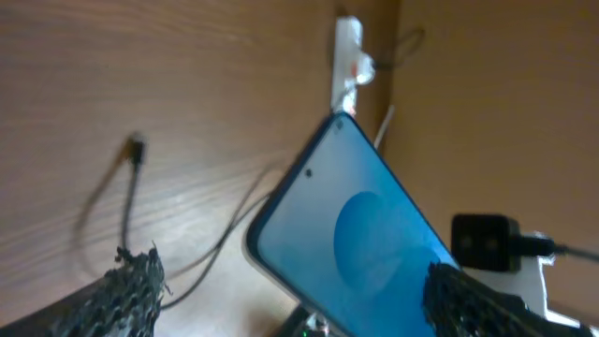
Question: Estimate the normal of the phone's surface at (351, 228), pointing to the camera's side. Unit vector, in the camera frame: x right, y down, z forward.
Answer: x=0.60, y=-0.09, z=-0.79

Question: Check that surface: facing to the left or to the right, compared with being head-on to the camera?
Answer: Right

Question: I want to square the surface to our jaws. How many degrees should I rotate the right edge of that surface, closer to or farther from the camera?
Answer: Turn it closer to the camera by 37 deg

